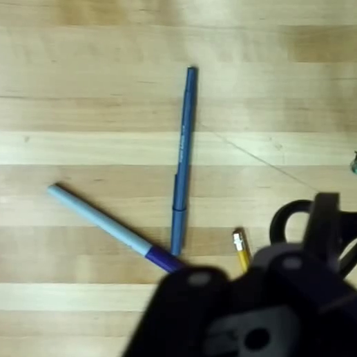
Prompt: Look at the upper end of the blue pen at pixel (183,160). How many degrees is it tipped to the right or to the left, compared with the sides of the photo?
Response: 5° to the right

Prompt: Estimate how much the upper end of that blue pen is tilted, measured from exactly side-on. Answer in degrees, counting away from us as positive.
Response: -20

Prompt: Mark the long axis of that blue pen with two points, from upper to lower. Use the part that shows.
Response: (191,66) and (175,255)

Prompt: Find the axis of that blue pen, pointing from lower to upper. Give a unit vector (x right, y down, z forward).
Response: (0.06, -0.93, -0.36)

